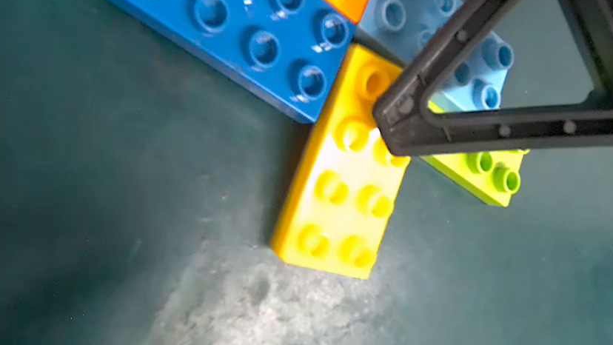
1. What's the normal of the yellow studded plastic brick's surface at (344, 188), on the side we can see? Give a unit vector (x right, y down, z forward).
x=0.36, y=0.18, z=-0.91
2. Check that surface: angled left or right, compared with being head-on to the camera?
Right.
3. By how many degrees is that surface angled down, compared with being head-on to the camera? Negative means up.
13
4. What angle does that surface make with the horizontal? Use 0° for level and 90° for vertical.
10°.
